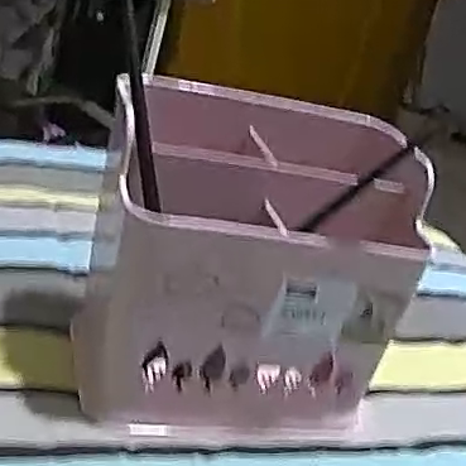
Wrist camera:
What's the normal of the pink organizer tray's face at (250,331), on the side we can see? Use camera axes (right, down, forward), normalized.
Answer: x=0.22, y=0.50, z=-0.84
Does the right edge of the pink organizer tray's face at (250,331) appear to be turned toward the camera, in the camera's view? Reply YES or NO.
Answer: NO
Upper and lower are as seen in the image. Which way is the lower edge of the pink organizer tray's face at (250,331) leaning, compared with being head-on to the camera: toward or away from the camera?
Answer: Away
